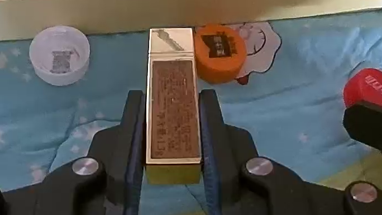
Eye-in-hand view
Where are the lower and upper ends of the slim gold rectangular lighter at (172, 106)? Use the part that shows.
(175, 183) and (169, 28)
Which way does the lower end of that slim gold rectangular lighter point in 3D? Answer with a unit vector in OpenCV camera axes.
(0.07, 0.90, -0.44)
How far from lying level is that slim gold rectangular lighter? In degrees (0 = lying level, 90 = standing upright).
0 degrees
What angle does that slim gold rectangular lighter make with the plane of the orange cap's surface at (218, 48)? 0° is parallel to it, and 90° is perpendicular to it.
3 degrees
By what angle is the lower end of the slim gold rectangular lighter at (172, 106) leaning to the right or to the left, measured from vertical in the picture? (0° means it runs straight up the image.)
2 degrees right
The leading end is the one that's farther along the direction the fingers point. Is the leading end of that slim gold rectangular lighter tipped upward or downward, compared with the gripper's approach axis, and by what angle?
33 degrees up
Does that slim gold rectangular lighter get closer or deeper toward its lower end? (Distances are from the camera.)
closer
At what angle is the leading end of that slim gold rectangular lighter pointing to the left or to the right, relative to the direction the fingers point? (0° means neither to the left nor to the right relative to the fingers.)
3 degrees left
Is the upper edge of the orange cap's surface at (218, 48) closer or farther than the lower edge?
farther
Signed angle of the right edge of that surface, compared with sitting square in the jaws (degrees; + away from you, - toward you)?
9
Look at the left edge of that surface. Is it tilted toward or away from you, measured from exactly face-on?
toward
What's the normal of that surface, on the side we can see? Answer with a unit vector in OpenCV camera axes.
(0.20, -0.39, -0.90)
